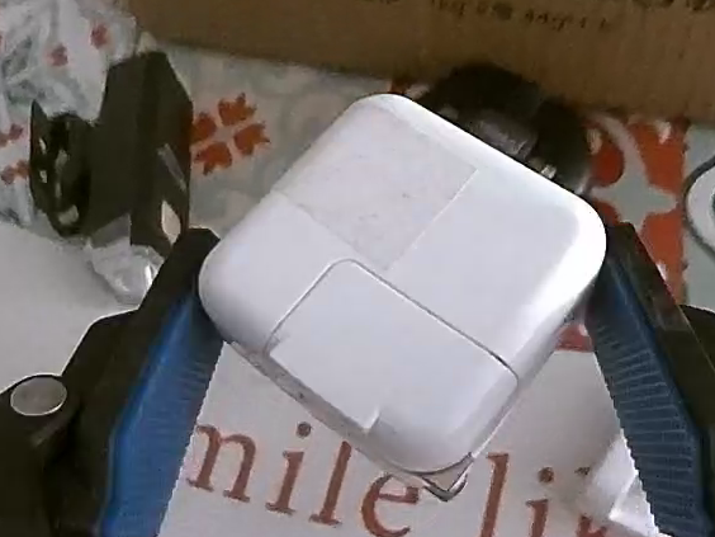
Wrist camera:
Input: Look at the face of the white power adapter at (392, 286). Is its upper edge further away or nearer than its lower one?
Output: Further away
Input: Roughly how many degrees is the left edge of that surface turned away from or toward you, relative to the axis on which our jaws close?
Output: 3 degrees away from me
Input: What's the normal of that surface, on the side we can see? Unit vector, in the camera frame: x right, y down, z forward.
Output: [-0.10, -0.36, -0.93]
